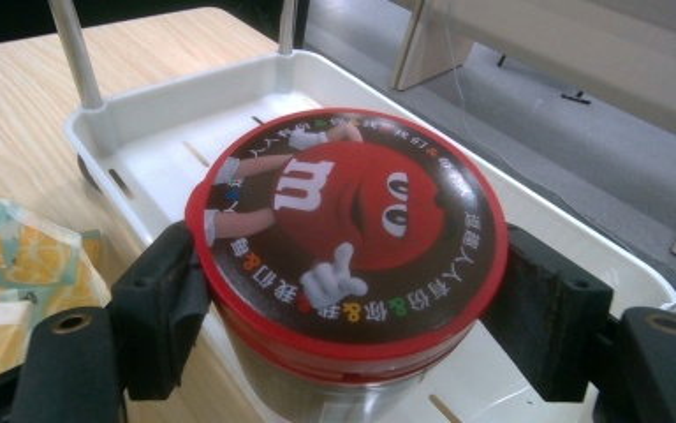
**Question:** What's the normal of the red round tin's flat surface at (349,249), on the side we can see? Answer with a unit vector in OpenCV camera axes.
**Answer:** [0.08, -0.59, -0.80]

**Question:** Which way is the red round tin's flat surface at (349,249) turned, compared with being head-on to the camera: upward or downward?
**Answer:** Up

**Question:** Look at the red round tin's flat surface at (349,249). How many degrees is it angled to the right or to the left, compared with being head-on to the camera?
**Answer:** 7 degrees right

